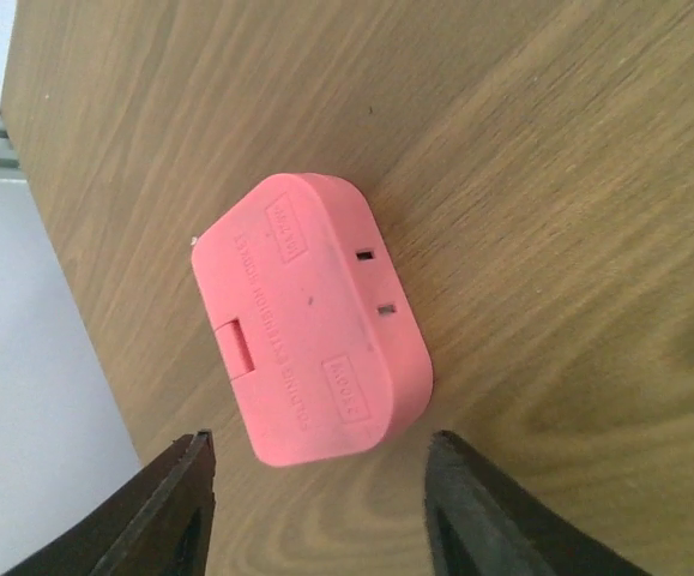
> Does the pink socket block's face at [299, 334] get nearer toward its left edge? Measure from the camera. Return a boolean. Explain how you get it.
Normal (right, down, forward): x=-0.60, y=0.10, z=-0.80
Result: false
